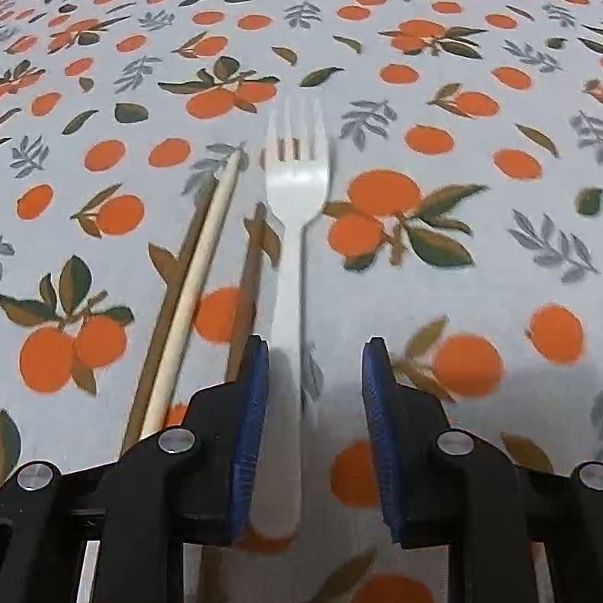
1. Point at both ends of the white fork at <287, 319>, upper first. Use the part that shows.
<301, 98> and <277, 538>
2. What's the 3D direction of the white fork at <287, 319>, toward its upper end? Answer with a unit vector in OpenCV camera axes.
x=0.04, y=-0.88, z=0.48
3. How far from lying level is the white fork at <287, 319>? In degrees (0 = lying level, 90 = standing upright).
0°.
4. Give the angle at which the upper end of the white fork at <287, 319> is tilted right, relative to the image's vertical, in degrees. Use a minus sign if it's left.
3
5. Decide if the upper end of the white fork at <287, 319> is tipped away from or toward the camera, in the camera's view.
Away.
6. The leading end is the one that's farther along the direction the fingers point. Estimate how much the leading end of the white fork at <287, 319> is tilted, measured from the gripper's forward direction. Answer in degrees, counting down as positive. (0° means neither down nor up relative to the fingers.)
-39
